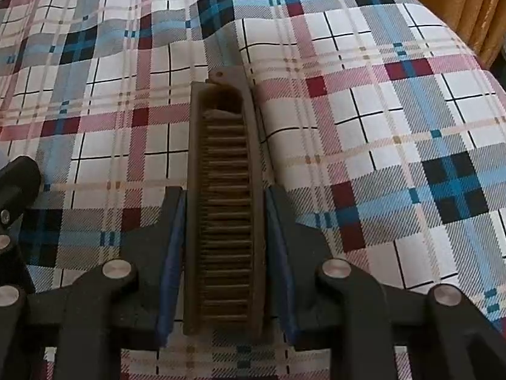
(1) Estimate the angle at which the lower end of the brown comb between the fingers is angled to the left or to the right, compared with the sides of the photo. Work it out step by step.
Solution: Ends: lower [226, 338]; upper [223, 64]
Result: right by 1°
